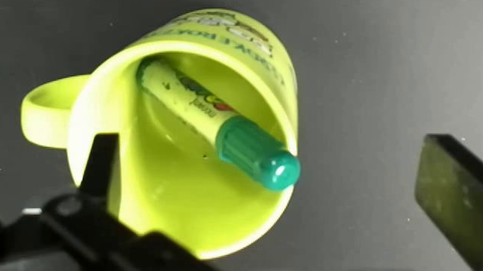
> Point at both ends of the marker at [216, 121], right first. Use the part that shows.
[294, 183] and [141, 62]
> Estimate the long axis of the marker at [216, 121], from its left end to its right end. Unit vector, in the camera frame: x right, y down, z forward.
(0.52, 0.40, -0.76)
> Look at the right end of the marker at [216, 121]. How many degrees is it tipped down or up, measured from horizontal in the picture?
38 degrees down
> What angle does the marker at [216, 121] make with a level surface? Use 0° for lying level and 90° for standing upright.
52 degrees
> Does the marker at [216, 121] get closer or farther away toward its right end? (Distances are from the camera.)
closer
